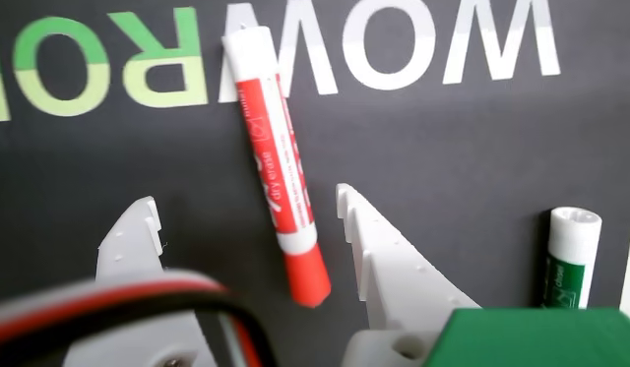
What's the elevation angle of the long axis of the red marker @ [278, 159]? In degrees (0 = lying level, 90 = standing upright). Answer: 1°
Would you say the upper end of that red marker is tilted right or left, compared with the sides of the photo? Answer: left
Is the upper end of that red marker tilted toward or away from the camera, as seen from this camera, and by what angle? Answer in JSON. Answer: {"direction": "toward", "degrees": 16}
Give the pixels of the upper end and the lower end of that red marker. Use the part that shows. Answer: [243, 27] and [316, 306]
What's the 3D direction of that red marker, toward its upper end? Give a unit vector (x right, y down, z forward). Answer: x=-0.23, y=-0.91, z=-0.33
